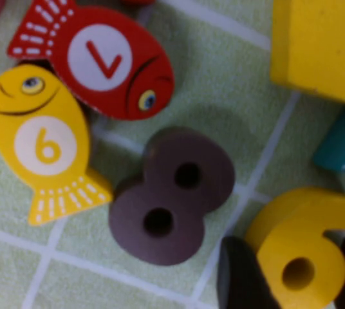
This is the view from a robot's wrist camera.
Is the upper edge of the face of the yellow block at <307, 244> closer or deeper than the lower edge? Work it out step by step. Normal (right, down, forward): [0.14, 0.24, -0.96]
Result: closer
